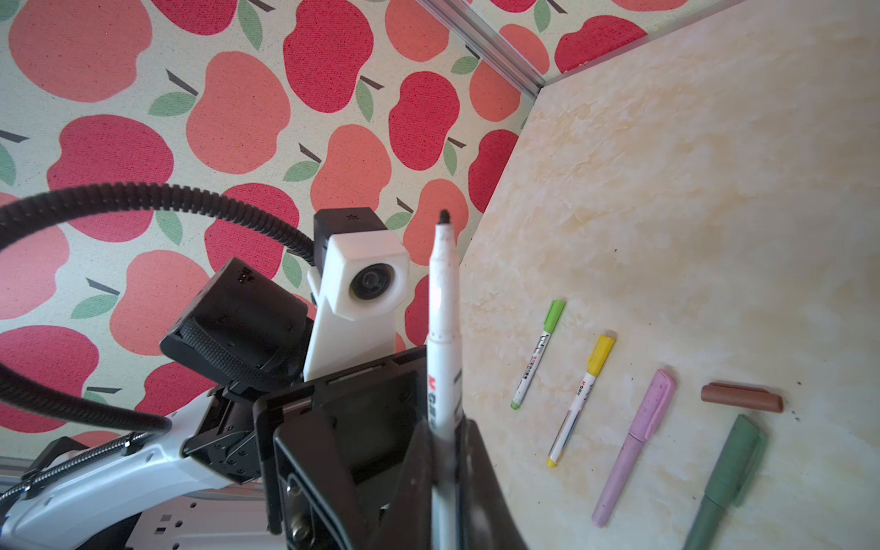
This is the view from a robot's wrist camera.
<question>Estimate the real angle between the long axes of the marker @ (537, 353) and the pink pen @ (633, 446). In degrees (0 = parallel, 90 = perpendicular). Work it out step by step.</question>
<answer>Ends: upper (561, 299); lower (513, 409)
Axis, lower to upper (right, down, forward): x=0.42, y=-0.91, z=-0.03
Other ends: upper (669, 373); lower (595, 525)
Other axis, lower to upper: x=0.41, y=-0.90, z=-0.11
Result: 5 deg</answer>
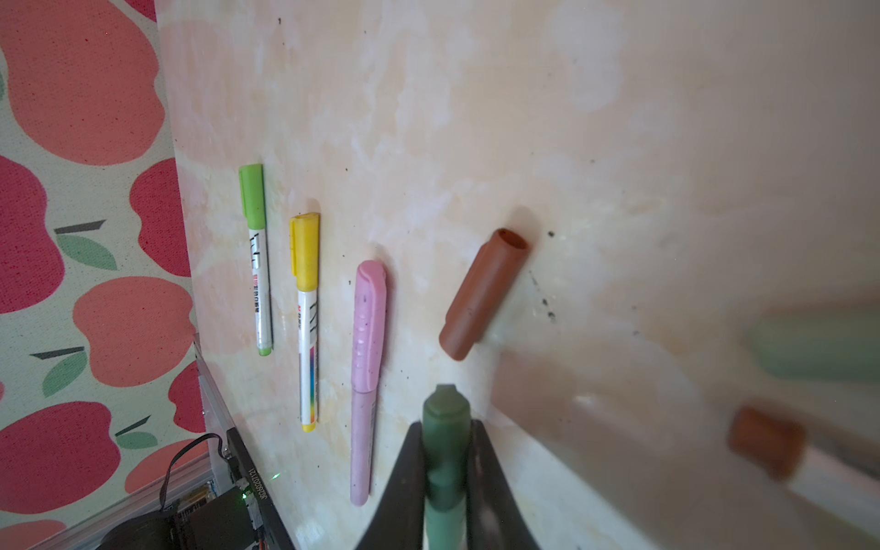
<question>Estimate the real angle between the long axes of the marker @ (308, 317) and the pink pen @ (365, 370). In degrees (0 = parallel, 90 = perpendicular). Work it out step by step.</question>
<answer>Ends: upper (305, 212); lower (310, 431)
Axis, lower to upper (right, down, forward): x=0.13, y=-0.92, z=-0.38
Other ends: upper (371, 260); lower (358, 506)
Other axis, lower to upper: x=0.14, y=-0.89, z=-0.42
Result: 3 deg</answer>
